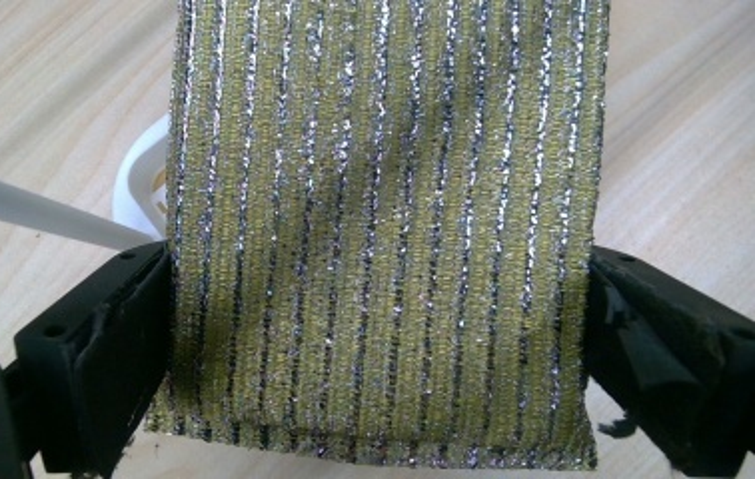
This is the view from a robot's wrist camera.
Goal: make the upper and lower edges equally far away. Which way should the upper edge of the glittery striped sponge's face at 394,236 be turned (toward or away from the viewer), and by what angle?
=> turn it away from the viewer by 1 degree
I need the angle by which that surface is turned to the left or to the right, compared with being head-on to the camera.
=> to the right by 5 degrees
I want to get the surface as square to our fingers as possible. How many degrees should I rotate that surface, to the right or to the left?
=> turn it to the right by 4 degrees
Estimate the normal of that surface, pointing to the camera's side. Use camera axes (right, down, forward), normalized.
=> x=0.04, y=0.02, z=-1.00
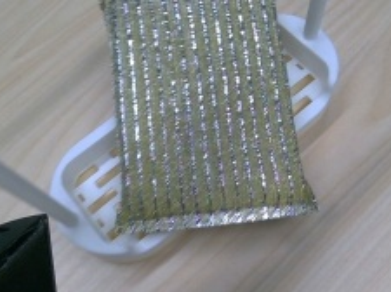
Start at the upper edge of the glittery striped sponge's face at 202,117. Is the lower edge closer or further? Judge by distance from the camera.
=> closer
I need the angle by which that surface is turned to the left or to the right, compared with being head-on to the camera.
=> to the right by 1 degree
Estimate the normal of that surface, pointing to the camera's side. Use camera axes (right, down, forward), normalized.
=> x=0.00, y=-0.34, z=-0.94
